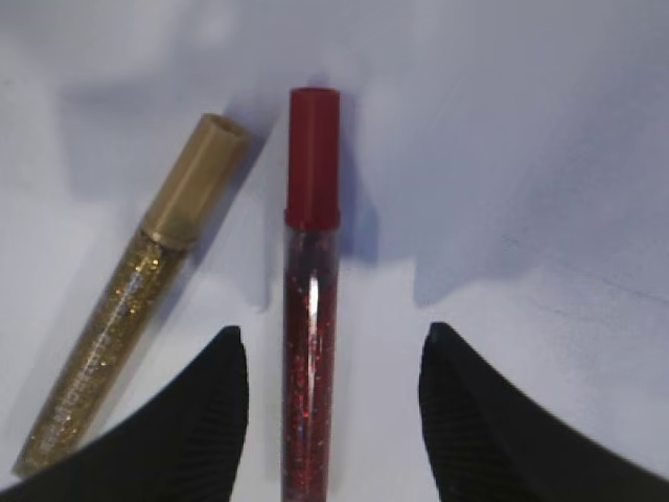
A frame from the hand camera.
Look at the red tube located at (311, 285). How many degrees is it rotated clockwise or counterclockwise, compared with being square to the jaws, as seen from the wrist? CW by 2°.
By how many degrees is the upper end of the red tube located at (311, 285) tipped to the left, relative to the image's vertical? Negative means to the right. -1
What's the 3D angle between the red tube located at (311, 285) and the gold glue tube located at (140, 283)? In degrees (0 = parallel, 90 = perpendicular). 30°.
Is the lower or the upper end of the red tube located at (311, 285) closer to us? Upper.
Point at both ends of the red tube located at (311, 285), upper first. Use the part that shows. (315, 88) and (306, 501)
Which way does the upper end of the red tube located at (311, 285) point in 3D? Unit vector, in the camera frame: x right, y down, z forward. (0.03, -0.93, -0.37)
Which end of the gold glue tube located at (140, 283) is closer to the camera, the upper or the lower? Upper.
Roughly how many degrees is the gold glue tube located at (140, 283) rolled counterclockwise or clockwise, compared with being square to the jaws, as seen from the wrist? CW by 32°.
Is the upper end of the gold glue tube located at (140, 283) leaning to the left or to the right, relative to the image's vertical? Right.
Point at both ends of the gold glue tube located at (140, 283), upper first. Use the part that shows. (230, 120) and (31, 480)
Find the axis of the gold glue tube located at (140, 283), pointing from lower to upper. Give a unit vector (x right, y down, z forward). (0.53, -0.77, -0.34)
